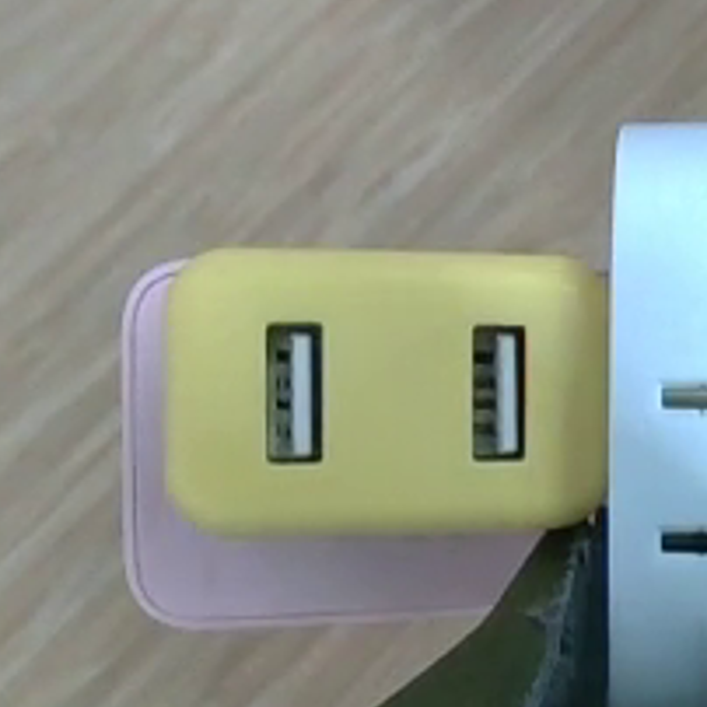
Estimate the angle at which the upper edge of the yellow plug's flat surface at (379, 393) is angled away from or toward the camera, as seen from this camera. 1° away from the camera
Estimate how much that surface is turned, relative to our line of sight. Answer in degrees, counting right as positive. -2
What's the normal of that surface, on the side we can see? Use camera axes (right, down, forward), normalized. x=-0.06, y=-0.04, z=-1.00
